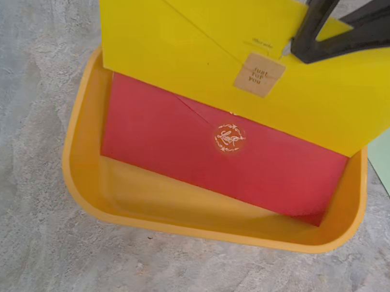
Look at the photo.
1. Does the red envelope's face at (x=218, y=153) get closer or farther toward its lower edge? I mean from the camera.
Farther.
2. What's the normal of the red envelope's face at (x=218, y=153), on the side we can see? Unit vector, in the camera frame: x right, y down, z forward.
[-0.12, 0.35, -0.93]
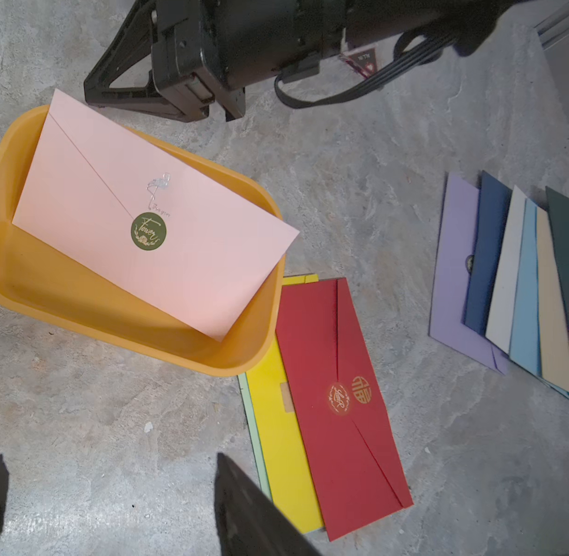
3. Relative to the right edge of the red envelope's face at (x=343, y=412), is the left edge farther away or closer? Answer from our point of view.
Closer.
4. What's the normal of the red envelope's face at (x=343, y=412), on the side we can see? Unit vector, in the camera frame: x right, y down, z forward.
[0.64, -0.23, -0.73]
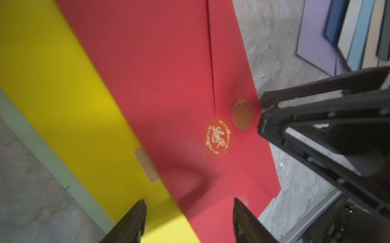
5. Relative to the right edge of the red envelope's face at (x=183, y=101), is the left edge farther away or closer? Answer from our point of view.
Closer.
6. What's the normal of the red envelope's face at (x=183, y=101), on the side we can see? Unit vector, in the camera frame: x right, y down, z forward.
[0.44, 0.12, -0.89]
